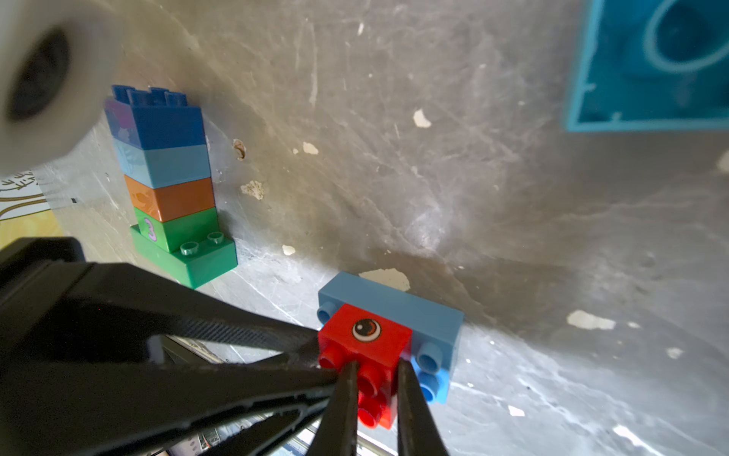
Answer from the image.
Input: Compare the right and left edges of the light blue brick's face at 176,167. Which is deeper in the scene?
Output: right
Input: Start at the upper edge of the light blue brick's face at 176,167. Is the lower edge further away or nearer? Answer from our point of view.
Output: further away
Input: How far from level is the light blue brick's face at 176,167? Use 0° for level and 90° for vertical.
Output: 71°
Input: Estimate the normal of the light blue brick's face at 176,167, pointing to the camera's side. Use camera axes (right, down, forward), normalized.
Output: [0.68, 0.39, -0.62]
